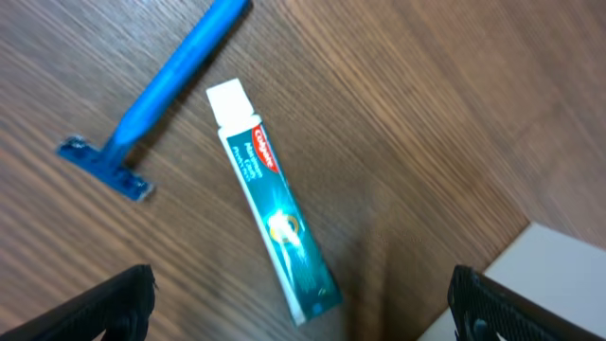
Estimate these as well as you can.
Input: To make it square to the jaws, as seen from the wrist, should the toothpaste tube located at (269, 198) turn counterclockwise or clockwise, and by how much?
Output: turn it 19° clockwise
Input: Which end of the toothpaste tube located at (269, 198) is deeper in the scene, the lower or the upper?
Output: lower
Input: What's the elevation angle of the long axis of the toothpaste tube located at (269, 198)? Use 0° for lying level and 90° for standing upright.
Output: 6°
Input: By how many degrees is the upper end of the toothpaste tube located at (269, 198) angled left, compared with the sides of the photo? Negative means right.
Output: 23
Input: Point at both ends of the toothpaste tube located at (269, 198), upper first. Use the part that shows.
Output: (221, 84) and (319, 314)
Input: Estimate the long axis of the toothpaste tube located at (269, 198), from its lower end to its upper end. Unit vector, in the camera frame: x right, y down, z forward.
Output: x=-0.32, y=-0.88, z=-0.36
